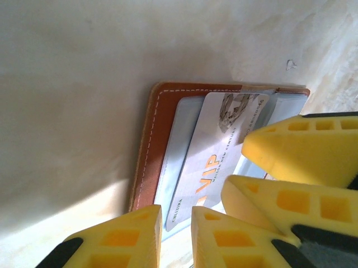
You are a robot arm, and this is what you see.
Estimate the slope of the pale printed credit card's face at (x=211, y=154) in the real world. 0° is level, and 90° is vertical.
2 deg
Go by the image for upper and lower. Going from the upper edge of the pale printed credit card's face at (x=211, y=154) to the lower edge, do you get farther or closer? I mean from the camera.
farther
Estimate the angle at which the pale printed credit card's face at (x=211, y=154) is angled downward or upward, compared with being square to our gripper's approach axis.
down by 11 deg
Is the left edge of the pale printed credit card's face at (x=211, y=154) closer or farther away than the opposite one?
closer
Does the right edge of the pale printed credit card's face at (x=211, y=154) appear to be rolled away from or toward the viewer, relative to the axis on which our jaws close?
away
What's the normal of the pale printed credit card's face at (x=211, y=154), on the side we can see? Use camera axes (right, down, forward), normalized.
(0.62, 0.47, -0.63)
